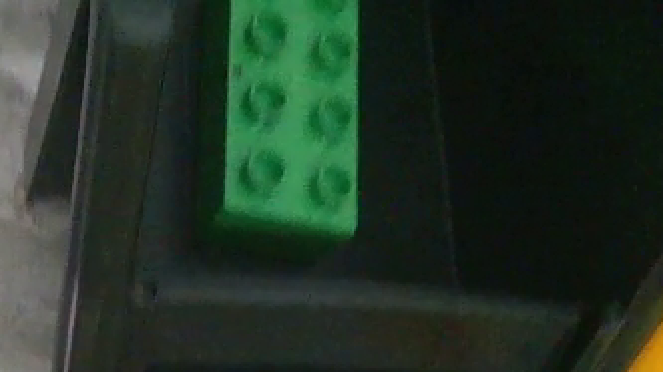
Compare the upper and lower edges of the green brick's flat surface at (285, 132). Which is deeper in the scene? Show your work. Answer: Normal (right, down, forward): x=0.47, y=-0.43, z=-0.77
Result: the upper edge
